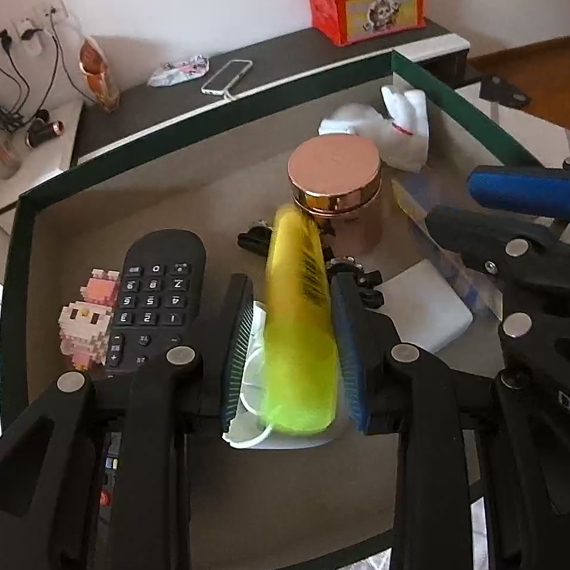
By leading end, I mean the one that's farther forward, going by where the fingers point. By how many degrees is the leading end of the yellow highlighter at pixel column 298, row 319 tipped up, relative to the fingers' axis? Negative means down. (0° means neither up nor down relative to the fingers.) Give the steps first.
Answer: Ends: upper column 296, row 204; lower column 300, row 434
Axis, lower to upper (right, down, forward): x=0.01, y=-0.71, z=0.71
Fingers: x=-0.01, y=-0.50, z=0.87
Result: 15
